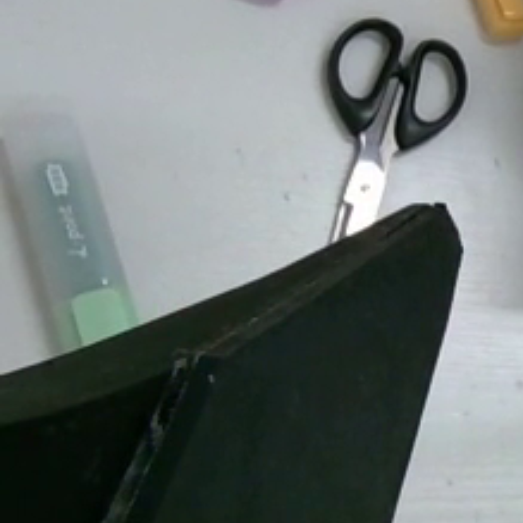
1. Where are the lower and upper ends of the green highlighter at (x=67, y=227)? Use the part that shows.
(x=97, y=342) and (x=38, y=110)
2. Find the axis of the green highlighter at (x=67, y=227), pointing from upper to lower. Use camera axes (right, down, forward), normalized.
(0.28, 0.91, -0.30)
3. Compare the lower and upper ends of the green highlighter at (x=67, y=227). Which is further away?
Upper
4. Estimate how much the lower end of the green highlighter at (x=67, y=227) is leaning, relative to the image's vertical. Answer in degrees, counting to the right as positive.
14
